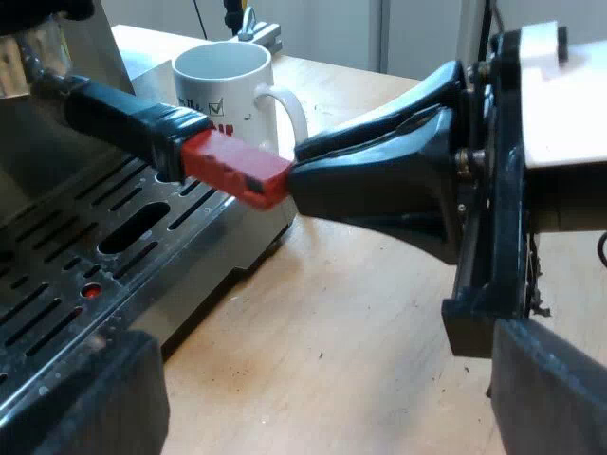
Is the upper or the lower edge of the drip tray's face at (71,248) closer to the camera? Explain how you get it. Normal (right, down, forward): (-0.04, -0.79, -0.62)
Result: Lower
